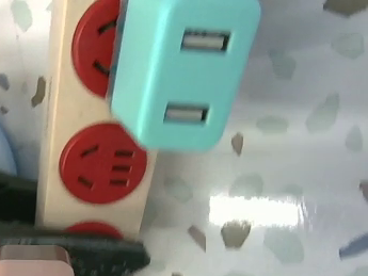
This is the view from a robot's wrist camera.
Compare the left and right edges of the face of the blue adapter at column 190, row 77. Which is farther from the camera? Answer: The right edge.
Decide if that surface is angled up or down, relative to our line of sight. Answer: Down.
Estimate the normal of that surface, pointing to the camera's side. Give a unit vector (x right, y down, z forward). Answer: [0.24, 0.39, -0.89]
